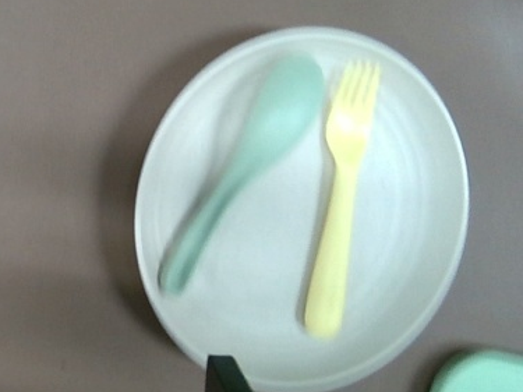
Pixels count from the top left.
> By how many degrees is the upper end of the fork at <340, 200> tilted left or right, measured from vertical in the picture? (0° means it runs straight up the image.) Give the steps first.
Ends: upper <357, 61>; lower <322, 338>
Result: 7° right.
